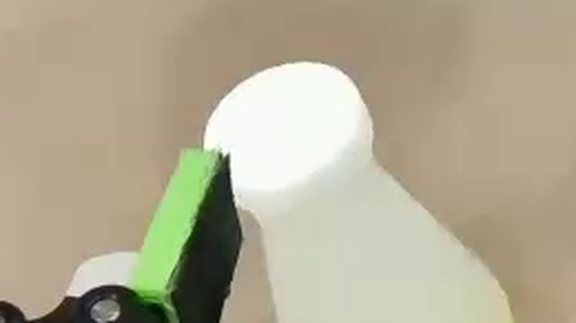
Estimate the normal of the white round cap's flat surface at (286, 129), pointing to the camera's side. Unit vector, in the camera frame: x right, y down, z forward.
(-0.33, -0.59, -0.74)
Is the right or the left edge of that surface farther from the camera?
left
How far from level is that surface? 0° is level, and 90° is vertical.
2 degrees
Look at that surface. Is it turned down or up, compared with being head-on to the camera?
up
